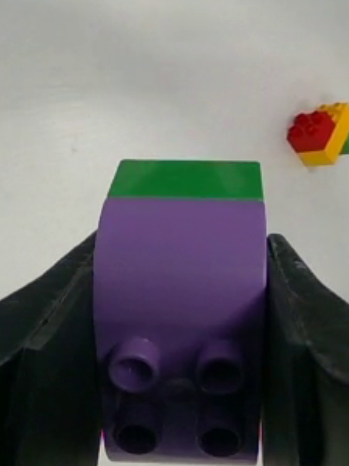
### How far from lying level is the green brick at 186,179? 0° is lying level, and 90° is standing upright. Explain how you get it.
Ends: right 262,180; left 109,179
Axis, left to right (right, down, forward): [1.00, 0.00, 0.00]
Up: [0.66, 0.02, -0.75]
Result: 41 degrees.

